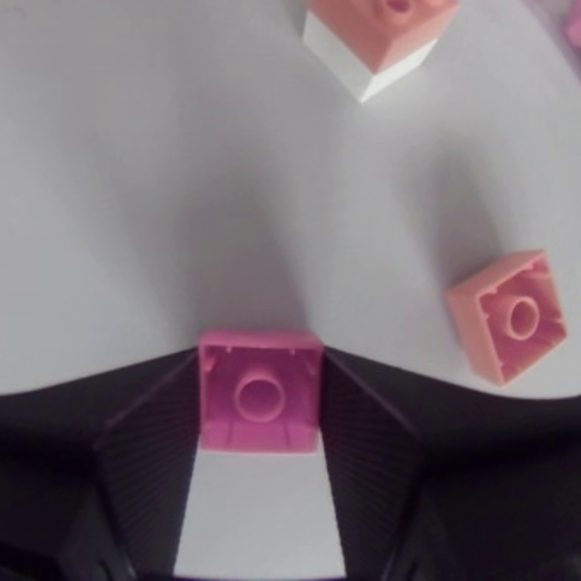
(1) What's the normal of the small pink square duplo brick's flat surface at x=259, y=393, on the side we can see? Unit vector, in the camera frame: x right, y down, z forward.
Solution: x=0.06, y=0.09, z=-0.99
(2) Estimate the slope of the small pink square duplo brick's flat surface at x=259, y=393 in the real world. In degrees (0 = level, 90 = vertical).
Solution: 3°
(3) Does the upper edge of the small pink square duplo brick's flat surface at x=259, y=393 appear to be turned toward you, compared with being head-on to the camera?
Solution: yes
